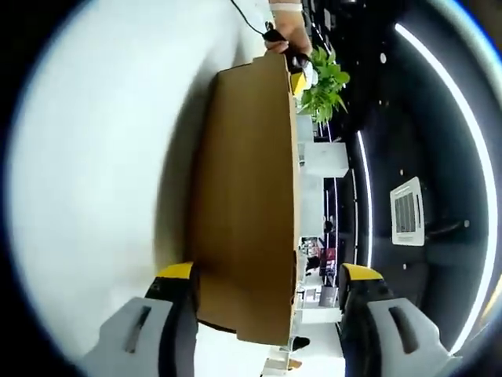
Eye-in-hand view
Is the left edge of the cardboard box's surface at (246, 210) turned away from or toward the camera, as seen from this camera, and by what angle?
away from the camera by 25 deg
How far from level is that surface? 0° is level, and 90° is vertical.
86 deg
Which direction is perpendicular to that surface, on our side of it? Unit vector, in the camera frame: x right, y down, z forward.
[-0.40, -0.24, -0.88]
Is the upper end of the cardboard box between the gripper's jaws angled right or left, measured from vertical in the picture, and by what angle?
right by 2 deg
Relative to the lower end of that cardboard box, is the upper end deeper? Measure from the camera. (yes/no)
yes
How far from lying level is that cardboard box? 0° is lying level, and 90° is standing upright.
1 deg
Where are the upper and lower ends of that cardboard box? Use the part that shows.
(256, 52) and (245, 346)
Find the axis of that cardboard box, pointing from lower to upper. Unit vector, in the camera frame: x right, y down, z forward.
[0.03, -0.97, 0.25]
